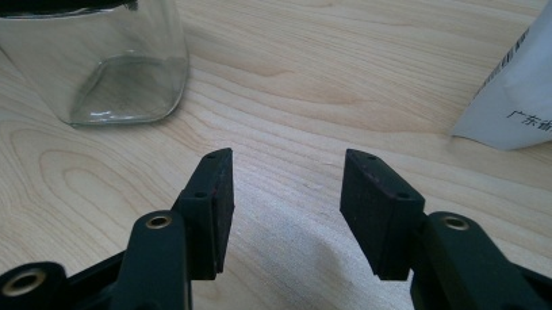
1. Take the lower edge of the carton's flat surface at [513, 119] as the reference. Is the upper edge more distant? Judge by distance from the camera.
No.
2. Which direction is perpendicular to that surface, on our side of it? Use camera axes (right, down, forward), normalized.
(-0.41, 0.72, -0.56)
